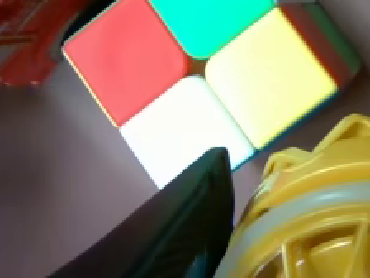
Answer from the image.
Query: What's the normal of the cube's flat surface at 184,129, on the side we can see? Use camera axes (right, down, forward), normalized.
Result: [-0.40, 0.23, -0.89]
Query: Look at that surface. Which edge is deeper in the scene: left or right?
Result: the left edge
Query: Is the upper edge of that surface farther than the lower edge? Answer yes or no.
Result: no
